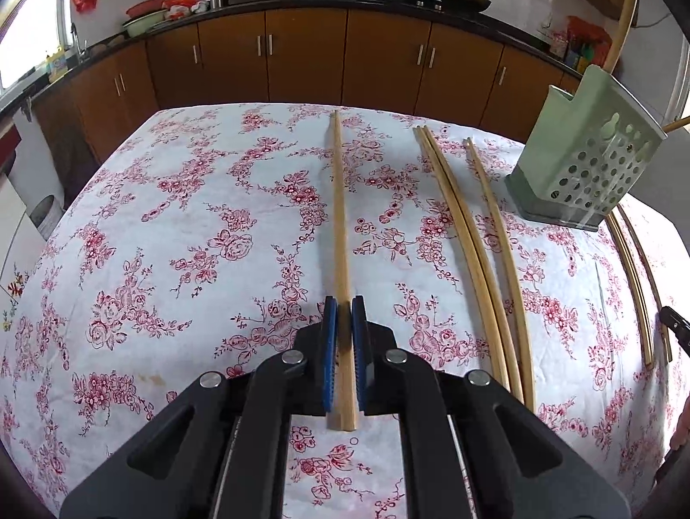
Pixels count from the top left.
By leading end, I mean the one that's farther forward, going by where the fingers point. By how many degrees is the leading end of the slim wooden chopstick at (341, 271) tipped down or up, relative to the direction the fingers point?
37° up

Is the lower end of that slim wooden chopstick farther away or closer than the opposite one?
Closer

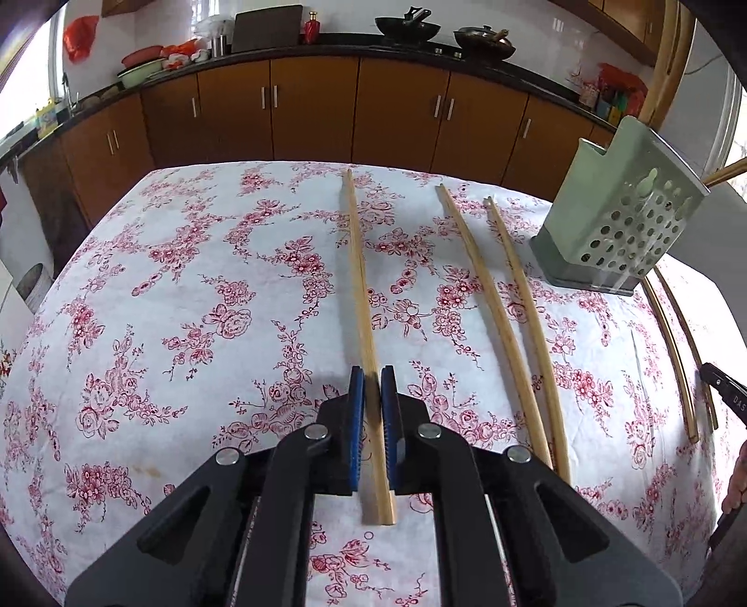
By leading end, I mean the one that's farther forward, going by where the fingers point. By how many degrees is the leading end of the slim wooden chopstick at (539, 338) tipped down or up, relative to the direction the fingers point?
36° up

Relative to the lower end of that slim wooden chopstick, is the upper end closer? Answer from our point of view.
No

